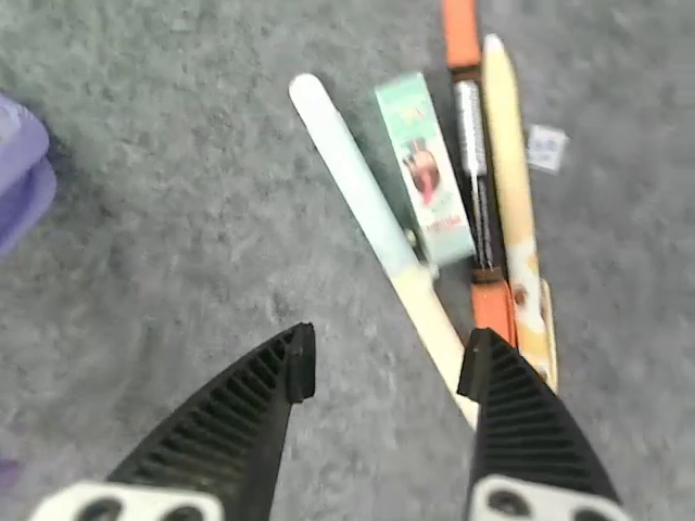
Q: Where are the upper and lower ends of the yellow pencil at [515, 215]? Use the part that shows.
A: [491, 34] and [540, 389]
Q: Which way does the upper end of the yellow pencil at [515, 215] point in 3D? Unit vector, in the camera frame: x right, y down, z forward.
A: x=-0.20, y=-0.96, z=-0.20
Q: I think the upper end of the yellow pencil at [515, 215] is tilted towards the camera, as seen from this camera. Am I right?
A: yes
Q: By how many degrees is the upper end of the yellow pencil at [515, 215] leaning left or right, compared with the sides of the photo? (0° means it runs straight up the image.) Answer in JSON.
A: {"direction": "left", "degrees": 8}
